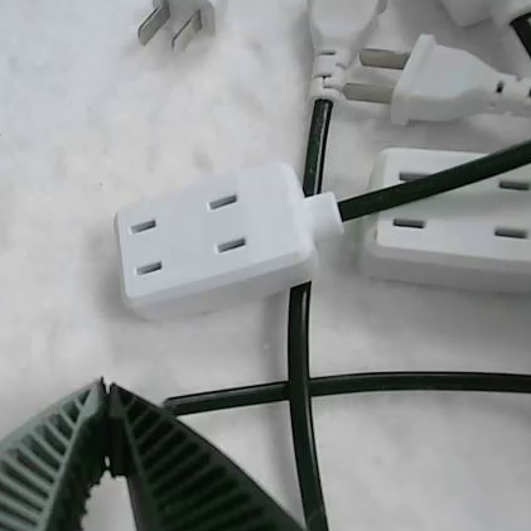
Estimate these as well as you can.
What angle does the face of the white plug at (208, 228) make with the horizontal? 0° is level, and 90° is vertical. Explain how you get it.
Normal (right, down, forward): [-0.11, -0.29, -0.95]
Up: [0.06, -0.24, -0.97]
Result: 10 degrees.
